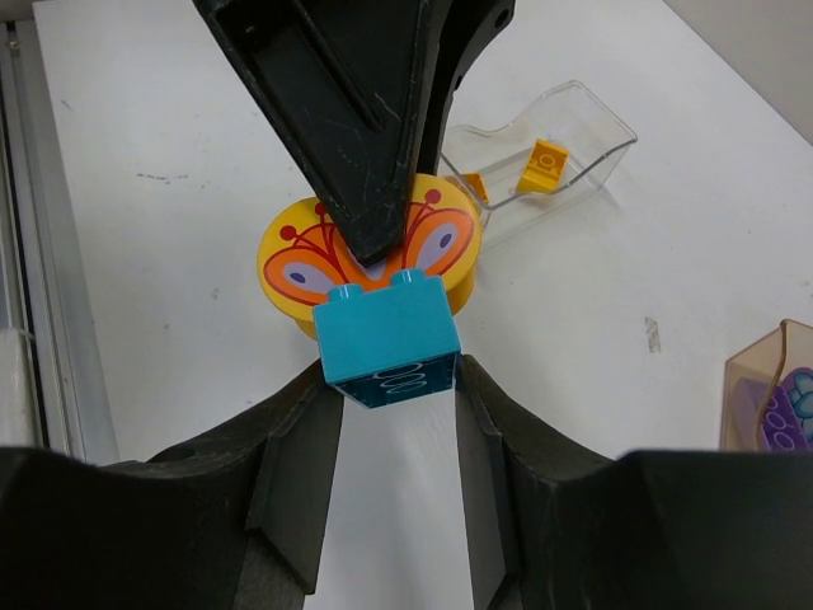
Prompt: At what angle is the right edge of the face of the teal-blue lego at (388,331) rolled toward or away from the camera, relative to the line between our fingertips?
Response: 3 deg toward

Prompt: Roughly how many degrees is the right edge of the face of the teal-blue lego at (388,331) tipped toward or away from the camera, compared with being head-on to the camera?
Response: 7 deg toward

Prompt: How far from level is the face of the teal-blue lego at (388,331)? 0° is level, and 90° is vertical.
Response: 15 deg

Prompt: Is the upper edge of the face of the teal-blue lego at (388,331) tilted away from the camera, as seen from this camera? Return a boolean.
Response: True

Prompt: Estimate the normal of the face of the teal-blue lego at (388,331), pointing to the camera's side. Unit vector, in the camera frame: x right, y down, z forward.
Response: [-0.09, -0.29, -0.95]

